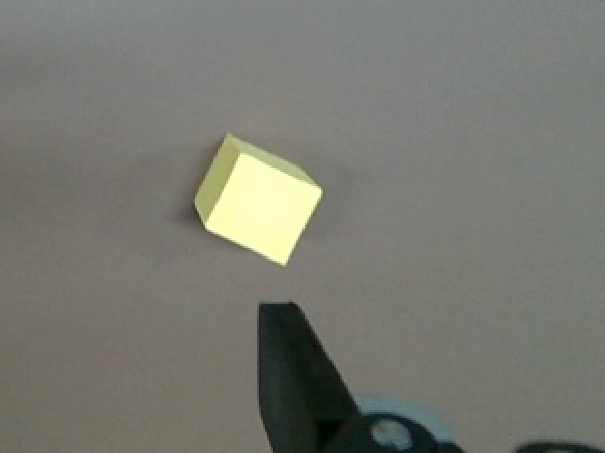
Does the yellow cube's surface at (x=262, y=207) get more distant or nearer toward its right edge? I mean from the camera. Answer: More distant
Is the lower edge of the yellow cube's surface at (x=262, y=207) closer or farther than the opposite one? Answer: Farther
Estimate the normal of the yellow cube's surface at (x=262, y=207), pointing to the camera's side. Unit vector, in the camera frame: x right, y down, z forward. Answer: (0.24, 0.32, -0.92)
